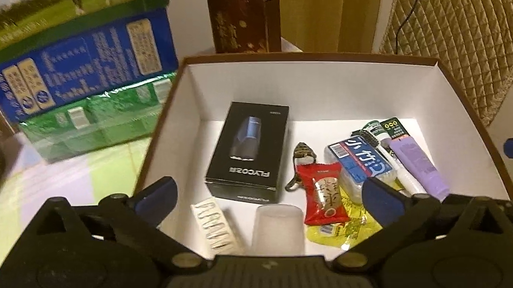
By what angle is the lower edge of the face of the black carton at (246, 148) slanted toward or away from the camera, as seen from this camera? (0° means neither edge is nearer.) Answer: 38° toward
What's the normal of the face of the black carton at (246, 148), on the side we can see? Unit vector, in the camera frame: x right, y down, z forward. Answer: (-0.05, -0.63, -0.78)
